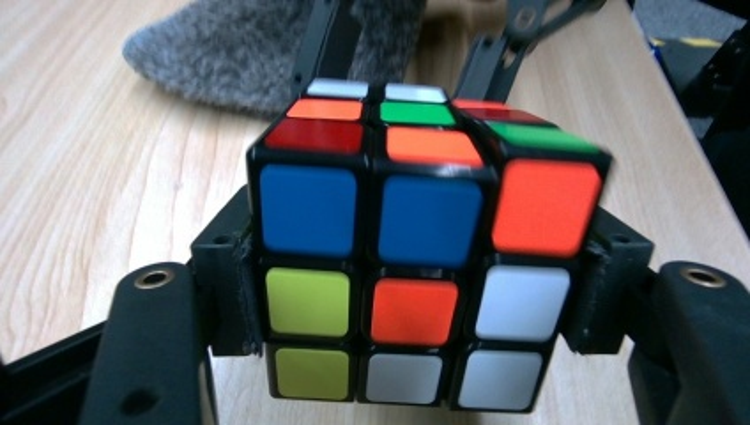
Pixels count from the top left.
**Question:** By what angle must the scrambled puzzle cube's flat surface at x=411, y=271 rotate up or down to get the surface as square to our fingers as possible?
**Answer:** Turn it 2° up.

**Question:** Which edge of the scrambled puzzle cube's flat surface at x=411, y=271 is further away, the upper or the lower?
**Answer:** Lower.

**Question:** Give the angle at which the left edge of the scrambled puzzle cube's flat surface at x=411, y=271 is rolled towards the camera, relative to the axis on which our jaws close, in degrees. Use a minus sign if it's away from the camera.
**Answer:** 0

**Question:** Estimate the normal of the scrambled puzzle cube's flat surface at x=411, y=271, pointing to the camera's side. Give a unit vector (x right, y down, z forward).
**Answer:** x=0.00, y=0.36, z=-0.93

